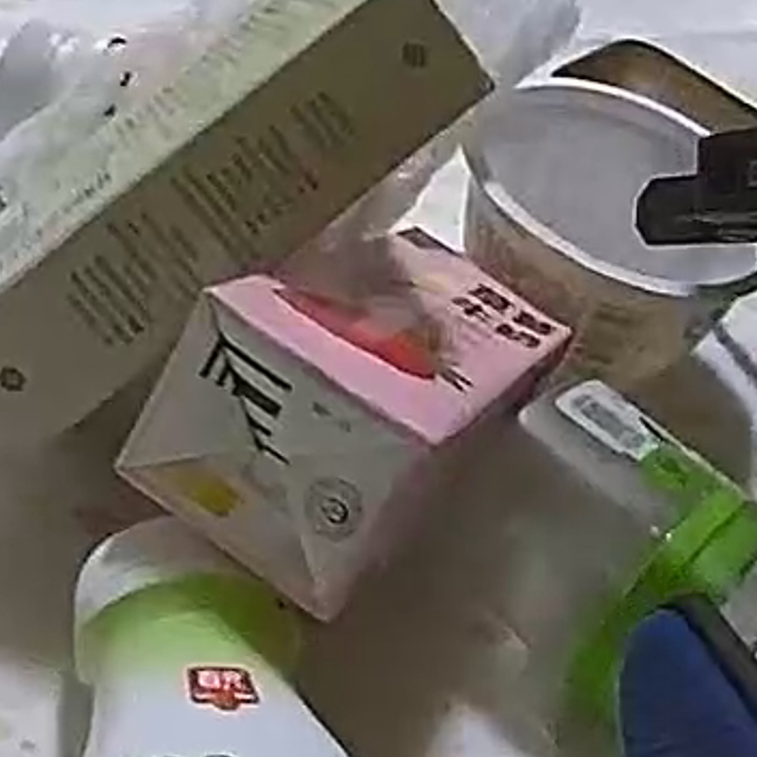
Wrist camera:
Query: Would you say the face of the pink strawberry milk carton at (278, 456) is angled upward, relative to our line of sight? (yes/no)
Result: No
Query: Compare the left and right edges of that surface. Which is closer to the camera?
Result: The right edge
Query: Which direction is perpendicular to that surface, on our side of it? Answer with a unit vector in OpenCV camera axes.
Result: [-0.34, 0.19, -0.92]
